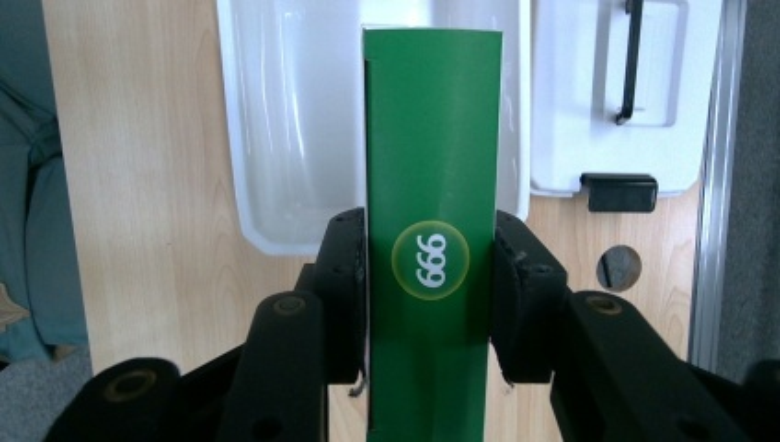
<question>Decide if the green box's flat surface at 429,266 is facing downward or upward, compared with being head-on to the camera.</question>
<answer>down</answer>
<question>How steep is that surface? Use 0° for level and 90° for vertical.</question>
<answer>7 degrees</answer>
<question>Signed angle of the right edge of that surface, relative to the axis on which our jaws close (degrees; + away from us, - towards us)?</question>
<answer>-1</answer>
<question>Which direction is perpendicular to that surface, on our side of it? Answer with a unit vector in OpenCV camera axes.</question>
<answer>(-0.02, 0.15, -0.99)</answer>
